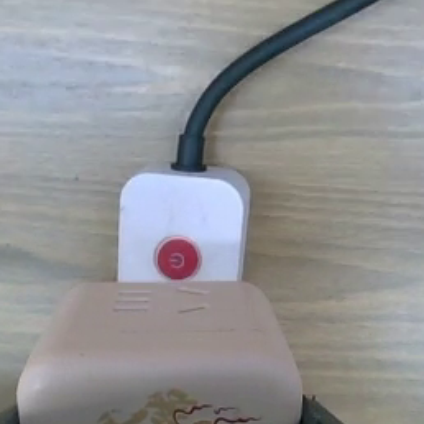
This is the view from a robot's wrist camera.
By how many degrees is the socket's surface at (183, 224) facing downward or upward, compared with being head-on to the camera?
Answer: 11° down
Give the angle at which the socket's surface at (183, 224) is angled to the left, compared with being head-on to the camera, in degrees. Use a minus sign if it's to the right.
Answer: 9
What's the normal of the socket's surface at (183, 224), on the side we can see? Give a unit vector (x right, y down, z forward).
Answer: x=-0.12, y=0.18, z=-0.98
